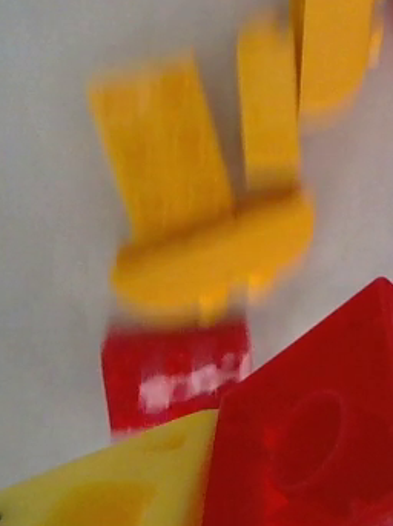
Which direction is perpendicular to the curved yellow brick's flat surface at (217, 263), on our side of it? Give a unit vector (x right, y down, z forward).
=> (-0.03, 0.29, -0.96)
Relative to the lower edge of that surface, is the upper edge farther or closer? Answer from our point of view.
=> Closer
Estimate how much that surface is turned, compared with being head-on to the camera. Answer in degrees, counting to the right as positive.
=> 0
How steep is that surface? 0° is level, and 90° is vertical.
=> 3°
